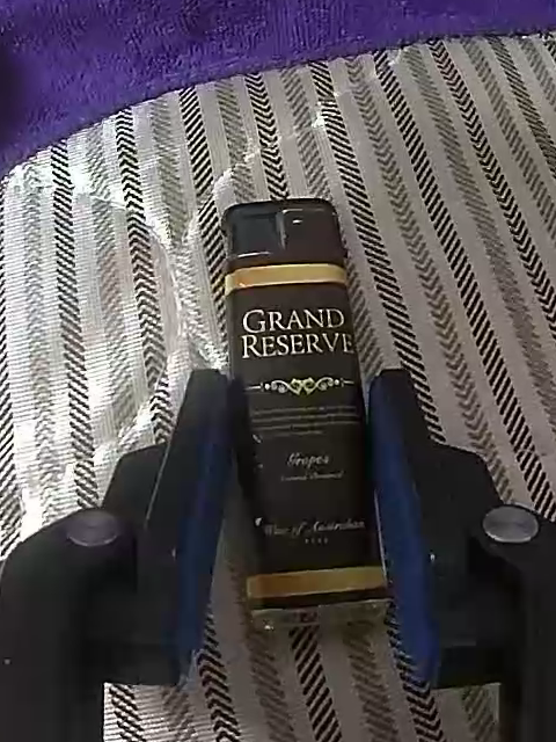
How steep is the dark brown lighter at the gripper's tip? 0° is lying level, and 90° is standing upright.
1°
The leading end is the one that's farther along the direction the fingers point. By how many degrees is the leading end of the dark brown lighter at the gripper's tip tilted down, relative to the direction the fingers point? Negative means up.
-42
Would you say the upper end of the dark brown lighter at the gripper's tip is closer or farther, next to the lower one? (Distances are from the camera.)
Farther
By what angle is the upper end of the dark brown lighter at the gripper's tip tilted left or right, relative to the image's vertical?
7° left
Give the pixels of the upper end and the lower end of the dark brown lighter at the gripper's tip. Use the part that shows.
(x=278, y=200) and (x=327, y=621)
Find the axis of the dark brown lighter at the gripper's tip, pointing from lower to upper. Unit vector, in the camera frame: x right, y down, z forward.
(-0.09, -0.94, 0.33)
